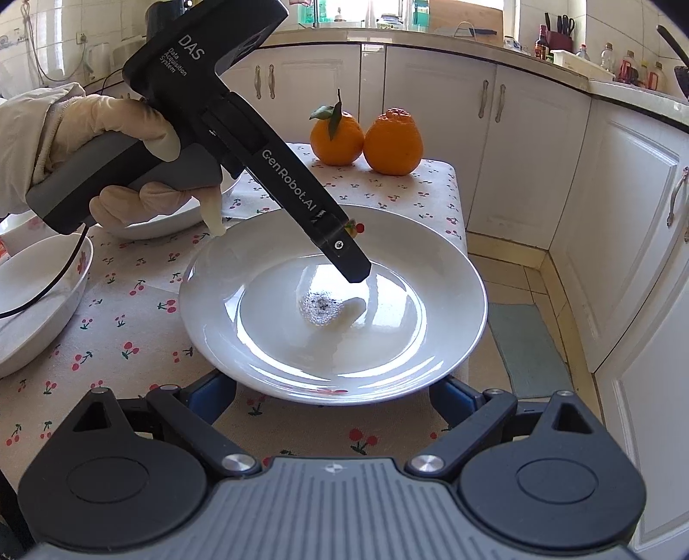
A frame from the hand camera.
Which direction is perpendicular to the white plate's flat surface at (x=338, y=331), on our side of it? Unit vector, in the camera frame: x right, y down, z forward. (0.05, -0.76, -0.65)
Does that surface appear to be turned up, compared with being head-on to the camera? Yep
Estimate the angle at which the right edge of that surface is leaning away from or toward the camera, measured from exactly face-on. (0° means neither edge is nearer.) 3 degrees away
